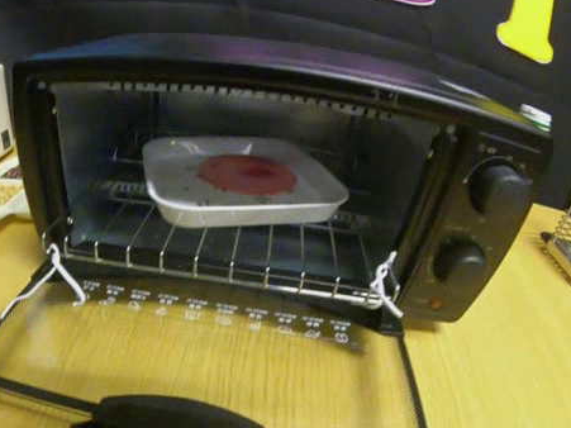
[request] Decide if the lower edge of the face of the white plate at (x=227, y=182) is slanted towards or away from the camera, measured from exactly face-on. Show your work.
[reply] Normal (right, down, forward): x=0.17, y=-0.85, z=-0.50
Result: towards the camera
